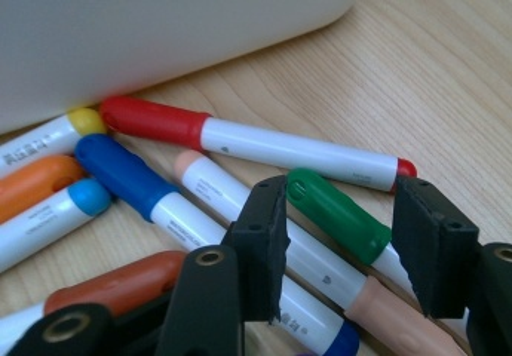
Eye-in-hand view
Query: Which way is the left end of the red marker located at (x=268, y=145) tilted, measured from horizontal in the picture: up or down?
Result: Up.
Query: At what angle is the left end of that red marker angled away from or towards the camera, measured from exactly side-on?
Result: Away from the camera by 14 degrees.
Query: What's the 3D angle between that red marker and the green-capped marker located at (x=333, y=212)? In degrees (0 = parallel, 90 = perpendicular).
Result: 31 degrees.
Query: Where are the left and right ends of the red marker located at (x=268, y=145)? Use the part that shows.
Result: (x=100, y=109) and (x=415, y=177)
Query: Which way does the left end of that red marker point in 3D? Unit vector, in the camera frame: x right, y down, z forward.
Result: x=-0.95, y=-0.22, z=0.21
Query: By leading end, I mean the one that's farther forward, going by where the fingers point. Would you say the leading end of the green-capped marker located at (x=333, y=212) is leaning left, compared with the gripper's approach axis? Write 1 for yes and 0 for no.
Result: 1
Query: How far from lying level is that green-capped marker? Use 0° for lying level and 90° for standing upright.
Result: 2 degrees.
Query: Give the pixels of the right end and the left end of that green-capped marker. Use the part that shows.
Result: (x=379, y=253) and (x=289, y=172)
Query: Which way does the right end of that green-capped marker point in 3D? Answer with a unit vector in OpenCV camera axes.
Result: x=0.68, y=0.64, z=-0.36
